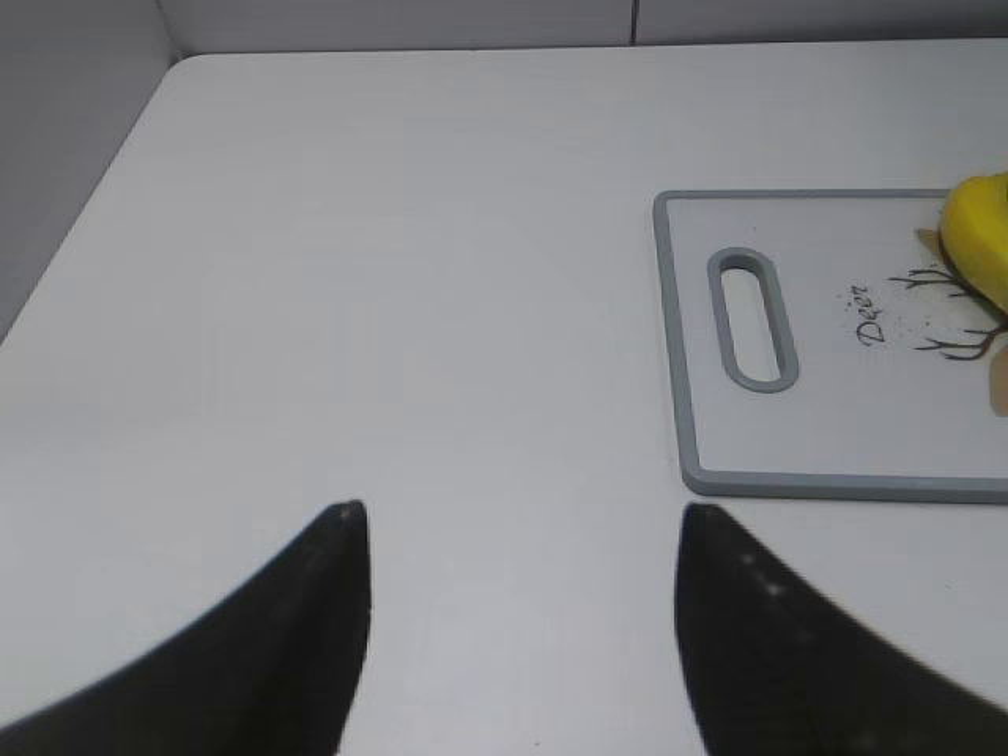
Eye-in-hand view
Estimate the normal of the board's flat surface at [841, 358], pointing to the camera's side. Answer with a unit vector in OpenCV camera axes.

x=-0.06, y=-0.62, z=-0.78

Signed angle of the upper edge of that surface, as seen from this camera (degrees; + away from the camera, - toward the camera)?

41

